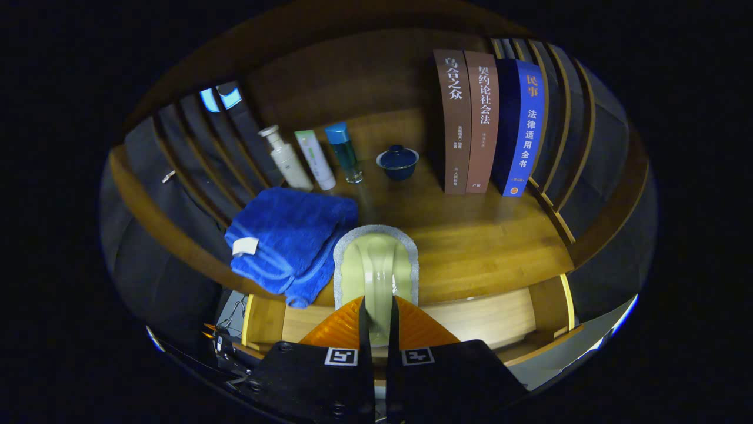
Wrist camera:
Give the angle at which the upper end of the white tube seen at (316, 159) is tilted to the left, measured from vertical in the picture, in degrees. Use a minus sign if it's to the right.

25

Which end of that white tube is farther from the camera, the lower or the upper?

the lower end

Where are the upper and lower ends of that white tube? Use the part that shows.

(302, 129) and (330, 189)

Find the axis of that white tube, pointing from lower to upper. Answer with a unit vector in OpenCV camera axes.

(-0.20, -0.71, -0.68)

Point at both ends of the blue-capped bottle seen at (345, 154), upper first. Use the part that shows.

(334, 124) and (356, 184)

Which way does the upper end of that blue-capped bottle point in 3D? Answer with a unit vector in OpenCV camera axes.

(-0.18, -0.61, -0.77)

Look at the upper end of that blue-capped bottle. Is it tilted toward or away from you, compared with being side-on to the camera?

toward me

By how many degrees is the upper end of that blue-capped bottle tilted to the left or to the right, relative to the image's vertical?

to the left by 21 degrees

